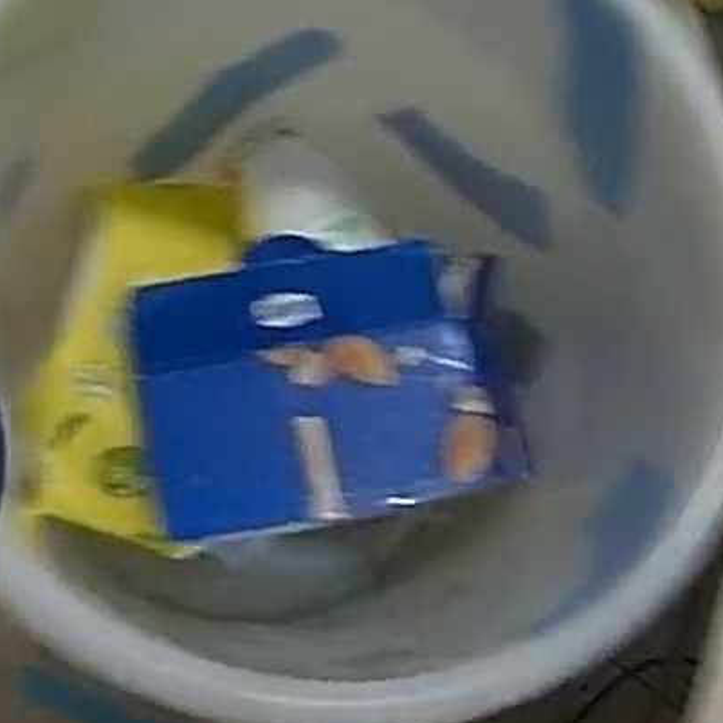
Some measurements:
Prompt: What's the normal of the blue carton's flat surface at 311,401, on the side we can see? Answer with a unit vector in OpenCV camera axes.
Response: x=0.09, y=-0.11, z=-0.99

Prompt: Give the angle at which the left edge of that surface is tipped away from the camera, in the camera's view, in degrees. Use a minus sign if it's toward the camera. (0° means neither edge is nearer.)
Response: -3

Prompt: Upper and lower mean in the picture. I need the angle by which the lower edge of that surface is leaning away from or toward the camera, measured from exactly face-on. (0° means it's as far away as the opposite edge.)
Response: 4° toward the camera

